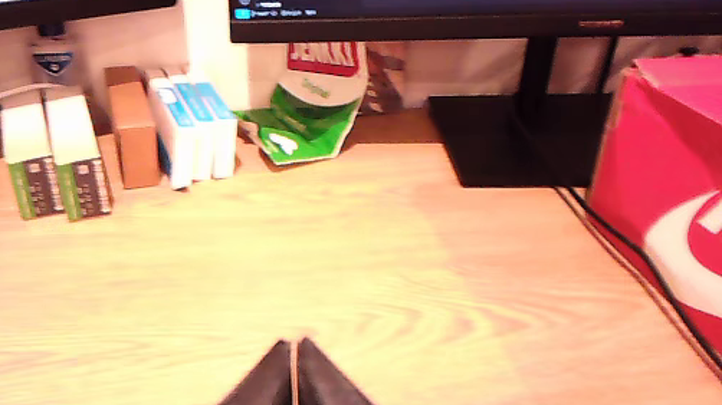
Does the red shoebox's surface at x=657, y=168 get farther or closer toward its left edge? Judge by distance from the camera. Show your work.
Normal (right, down, forward): [-0.95, 0.07, -0.31]
Result: farther

